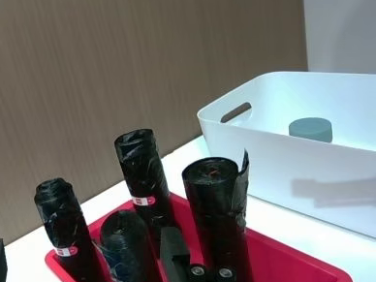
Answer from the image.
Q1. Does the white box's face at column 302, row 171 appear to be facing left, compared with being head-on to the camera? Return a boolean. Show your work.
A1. Normal (right, down, forward): (-0.67, 0.52, -0.53)
Result: true

